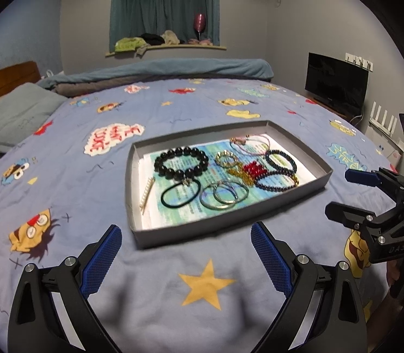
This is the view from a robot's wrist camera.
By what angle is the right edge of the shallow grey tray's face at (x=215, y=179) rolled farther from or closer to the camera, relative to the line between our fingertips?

Closer by 5 degrees.

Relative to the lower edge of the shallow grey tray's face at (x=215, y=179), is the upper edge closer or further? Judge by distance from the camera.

Further.

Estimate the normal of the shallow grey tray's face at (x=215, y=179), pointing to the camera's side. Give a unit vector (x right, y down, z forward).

x=-0.01, y=-0.75, z=-0.66

